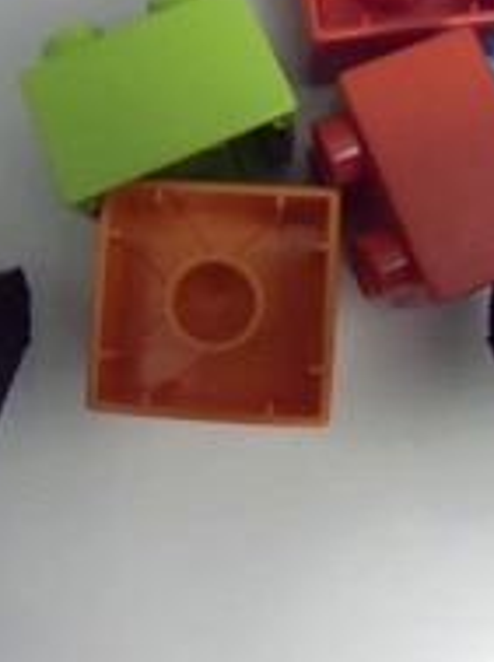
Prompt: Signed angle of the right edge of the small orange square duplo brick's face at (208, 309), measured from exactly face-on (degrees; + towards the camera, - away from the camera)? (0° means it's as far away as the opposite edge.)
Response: 10

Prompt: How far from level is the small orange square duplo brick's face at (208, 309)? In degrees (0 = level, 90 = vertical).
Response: 5°

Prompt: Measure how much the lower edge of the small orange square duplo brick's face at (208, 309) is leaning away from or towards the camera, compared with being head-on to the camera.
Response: 2° away from the camera

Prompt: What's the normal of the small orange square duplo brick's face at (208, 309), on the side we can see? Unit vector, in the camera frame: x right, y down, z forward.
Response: [-0.13, 0.06, -0.99]

